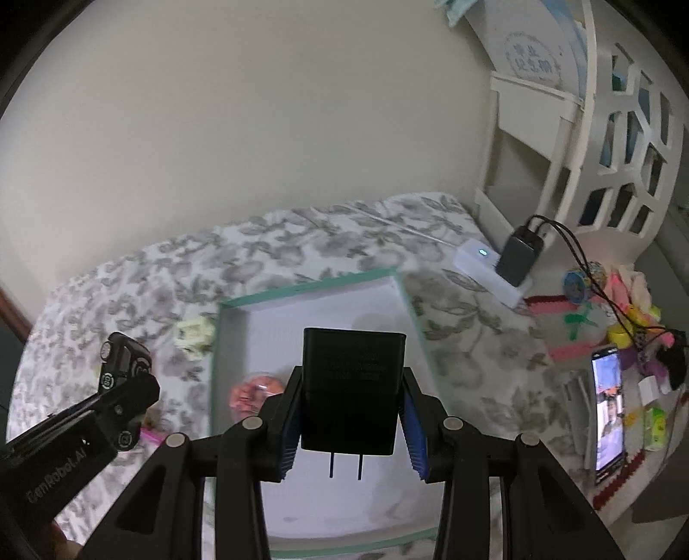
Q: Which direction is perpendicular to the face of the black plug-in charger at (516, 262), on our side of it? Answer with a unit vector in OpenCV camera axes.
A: [-0.77, 0.51, -0.37]
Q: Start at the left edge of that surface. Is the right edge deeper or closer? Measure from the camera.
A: Closer
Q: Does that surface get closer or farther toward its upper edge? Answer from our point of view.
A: Closer
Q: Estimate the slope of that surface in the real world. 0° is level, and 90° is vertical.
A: 89°
